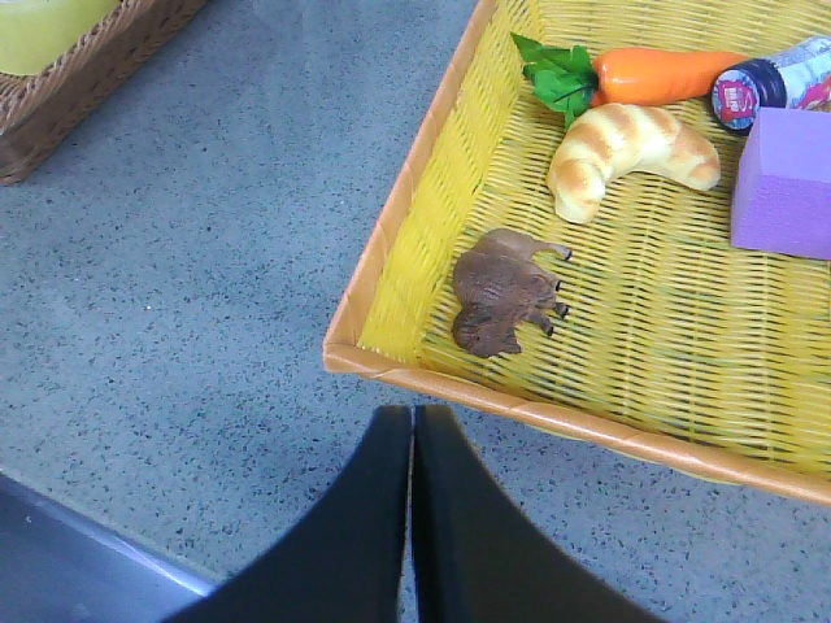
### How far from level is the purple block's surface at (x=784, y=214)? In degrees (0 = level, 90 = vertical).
87°

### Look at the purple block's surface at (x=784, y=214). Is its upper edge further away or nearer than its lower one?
Nearer

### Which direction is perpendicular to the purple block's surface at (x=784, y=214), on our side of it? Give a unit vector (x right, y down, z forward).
(-0.28, 0.79, -0.55)

